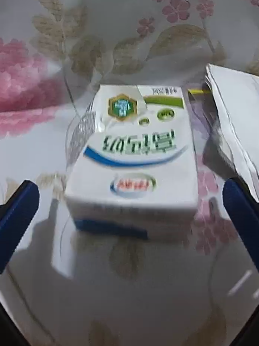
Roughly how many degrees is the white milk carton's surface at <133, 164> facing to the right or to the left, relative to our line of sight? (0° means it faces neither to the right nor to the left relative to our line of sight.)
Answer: 3 deg to the left
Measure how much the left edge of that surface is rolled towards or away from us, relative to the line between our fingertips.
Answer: 3 deg away from us
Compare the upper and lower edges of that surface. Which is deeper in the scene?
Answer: The upper edge
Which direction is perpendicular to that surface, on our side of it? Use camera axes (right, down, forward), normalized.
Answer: (-0.05, -0.64, -0.77)
